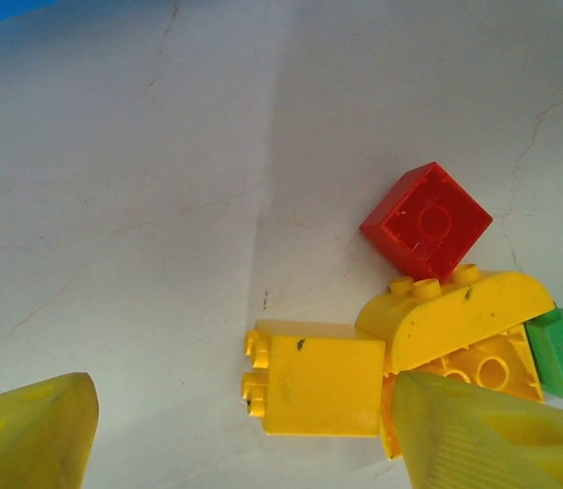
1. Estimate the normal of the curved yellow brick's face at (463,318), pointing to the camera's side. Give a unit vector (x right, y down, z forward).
(0.22, -0.02, -0.98)
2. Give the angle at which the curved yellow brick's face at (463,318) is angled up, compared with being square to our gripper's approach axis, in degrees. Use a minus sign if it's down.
27
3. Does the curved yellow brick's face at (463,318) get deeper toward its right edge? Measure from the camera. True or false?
true
